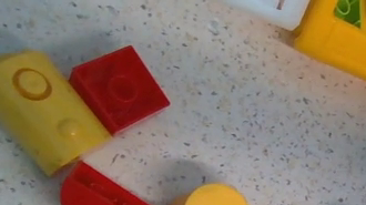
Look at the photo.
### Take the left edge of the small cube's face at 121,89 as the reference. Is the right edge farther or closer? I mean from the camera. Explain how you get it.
Normal (right, down, forward): (0.31, -0.20, -0.93)
Result: farther

